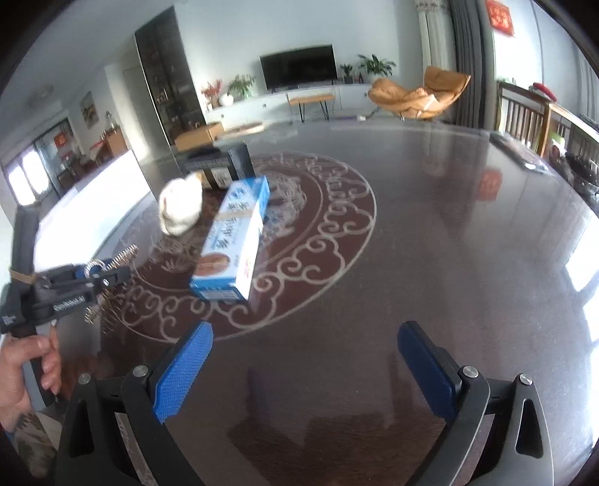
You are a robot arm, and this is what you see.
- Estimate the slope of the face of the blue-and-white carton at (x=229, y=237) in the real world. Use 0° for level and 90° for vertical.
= 4 deg.
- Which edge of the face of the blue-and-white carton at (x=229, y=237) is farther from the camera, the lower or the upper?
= Upper.
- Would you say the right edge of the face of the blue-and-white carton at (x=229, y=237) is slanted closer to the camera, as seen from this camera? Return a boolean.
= True
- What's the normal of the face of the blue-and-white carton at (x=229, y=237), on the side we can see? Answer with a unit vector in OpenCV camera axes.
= [-0.15, -0.68, -0.71]
